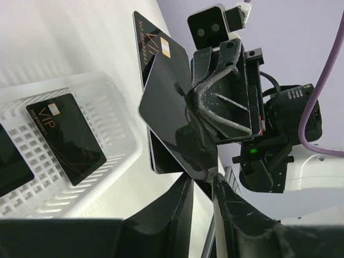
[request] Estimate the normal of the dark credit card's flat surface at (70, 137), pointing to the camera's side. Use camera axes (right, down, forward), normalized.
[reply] (0.85, -0.27, -0.45)
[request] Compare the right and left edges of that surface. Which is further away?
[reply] Right
